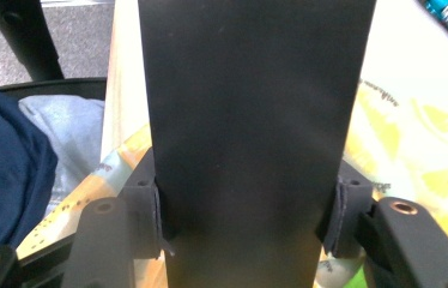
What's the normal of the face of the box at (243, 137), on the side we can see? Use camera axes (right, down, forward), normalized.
x=0.00, y=0.40, z=-0.92
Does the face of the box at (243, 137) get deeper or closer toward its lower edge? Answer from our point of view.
deeper
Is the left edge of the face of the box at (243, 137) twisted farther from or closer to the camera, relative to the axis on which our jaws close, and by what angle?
3 degrees farther
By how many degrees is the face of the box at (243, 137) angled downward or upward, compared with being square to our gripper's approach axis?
7 degrees down
